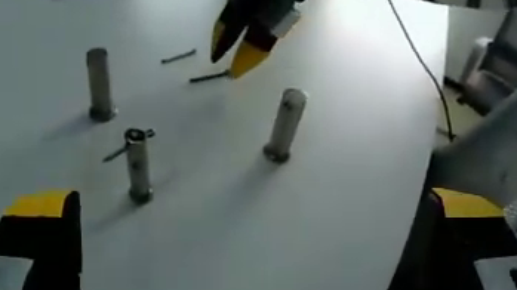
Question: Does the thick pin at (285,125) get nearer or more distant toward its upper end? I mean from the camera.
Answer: Nearer.

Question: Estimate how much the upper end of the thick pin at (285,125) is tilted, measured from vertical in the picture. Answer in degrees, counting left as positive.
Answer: -19

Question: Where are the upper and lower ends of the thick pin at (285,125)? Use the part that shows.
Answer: (297,89) and (273,161)

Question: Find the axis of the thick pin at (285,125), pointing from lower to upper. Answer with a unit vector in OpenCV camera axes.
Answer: [0.19, -0.68, -0.71]

